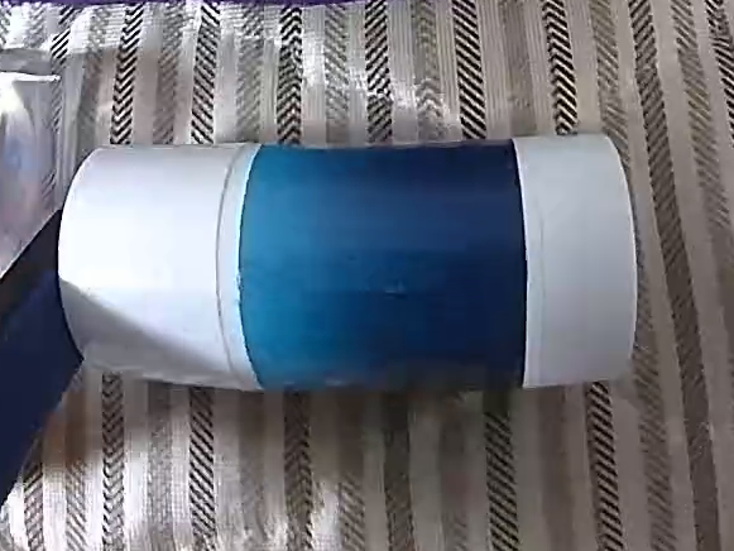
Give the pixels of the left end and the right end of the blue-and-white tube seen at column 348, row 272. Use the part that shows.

column 59, row 274 and column 636, row 244

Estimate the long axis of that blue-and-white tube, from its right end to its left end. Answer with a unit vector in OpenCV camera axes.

x=-0.99, y=0.07, z=0.10

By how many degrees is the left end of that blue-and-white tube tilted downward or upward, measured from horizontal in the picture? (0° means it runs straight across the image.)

down by 3°

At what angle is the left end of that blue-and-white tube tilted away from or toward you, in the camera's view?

away by 8°

